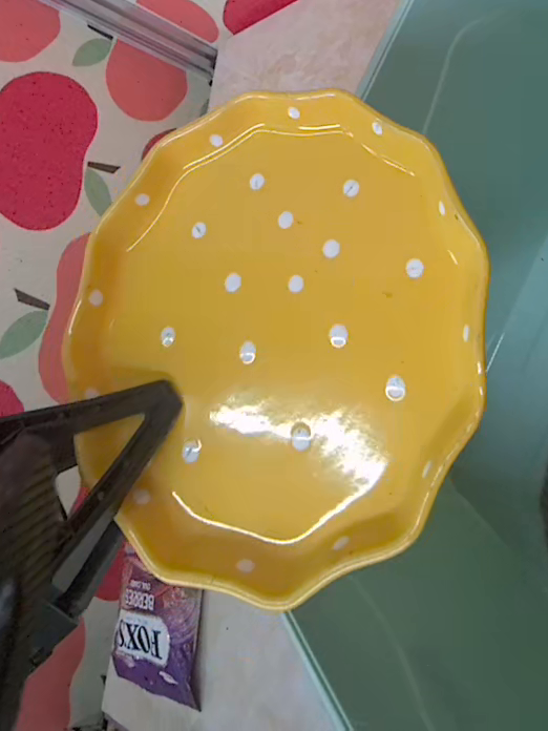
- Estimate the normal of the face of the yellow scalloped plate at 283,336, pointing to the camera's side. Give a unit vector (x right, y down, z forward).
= [-0.35, -0.03, -0.94]
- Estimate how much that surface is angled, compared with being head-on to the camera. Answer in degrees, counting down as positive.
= -4
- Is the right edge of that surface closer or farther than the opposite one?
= Closer.
